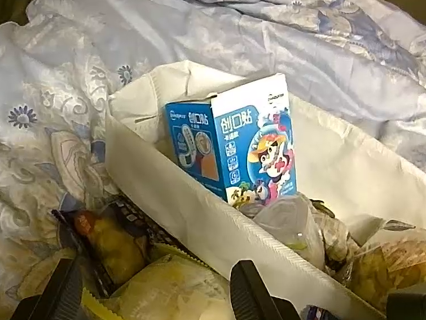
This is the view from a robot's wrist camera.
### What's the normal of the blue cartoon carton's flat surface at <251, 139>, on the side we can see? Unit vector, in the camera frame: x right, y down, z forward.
(0.60, 0.09, -0.79)

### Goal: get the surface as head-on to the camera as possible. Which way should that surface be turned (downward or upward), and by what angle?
turn it up by 4 degrees

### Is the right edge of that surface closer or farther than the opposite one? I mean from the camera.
farther

